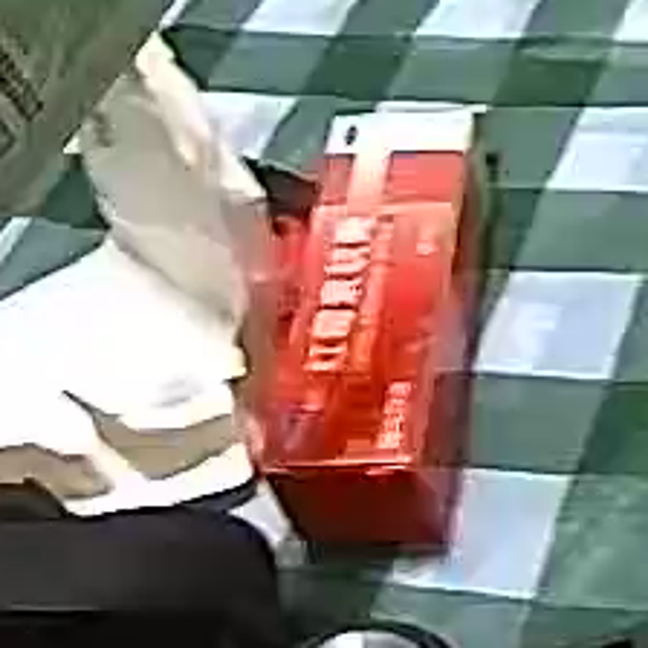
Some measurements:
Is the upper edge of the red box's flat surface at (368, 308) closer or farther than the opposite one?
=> Farther.
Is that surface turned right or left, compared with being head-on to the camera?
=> Left.
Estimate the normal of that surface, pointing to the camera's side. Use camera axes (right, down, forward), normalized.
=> [-0.28, -0.66, -0.69]
